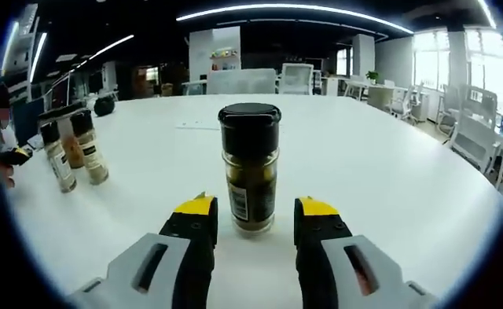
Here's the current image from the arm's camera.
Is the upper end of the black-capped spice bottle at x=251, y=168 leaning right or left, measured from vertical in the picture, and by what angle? 3° left.
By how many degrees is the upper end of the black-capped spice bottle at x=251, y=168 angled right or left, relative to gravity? 2° left.
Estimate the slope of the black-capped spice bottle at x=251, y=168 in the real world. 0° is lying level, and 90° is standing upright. 88°.
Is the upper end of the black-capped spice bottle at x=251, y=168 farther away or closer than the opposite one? Closer.
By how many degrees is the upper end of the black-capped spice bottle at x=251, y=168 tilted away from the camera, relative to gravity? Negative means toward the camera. 0
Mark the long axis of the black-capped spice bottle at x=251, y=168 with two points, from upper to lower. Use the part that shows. x=247, y=102 and x=255, y=232
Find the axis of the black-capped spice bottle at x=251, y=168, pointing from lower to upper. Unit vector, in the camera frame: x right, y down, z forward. [-0.04, -0.87, -0.48]
